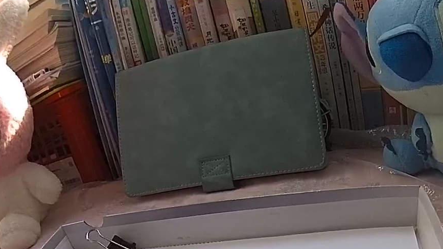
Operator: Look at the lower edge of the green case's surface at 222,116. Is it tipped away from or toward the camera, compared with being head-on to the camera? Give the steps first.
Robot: Normal (right, down, forward): x=-0.31, y=-0.18, z=-0.93
Result: Toward
